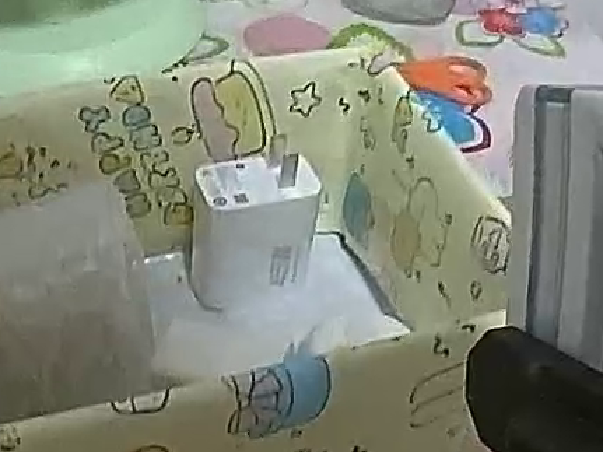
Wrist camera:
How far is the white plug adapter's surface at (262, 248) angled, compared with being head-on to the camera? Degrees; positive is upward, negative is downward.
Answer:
-45
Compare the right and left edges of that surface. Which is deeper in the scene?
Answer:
the right edge
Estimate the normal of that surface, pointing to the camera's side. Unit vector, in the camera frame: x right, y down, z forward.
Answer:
x=0.33, y=0.65, z=-0.68
